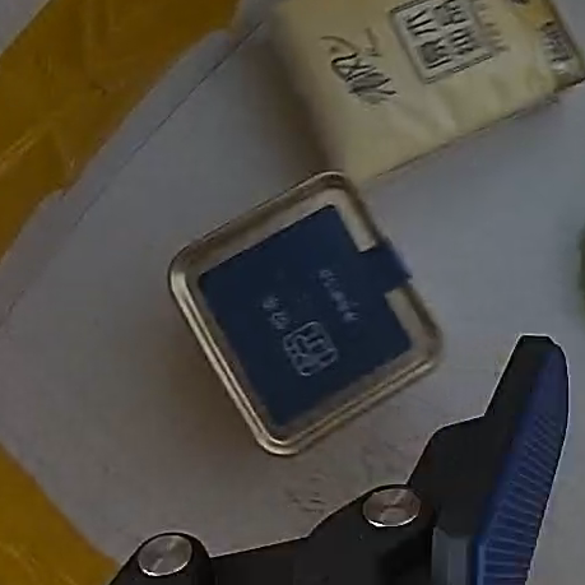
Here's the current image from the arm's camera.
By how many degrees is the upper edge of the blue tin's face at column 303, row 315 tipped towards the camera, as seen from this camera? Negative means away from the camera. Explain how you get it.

Normal (right, down, forward): x=-0.01, y=-0.09, z=-1.00
Result: -4

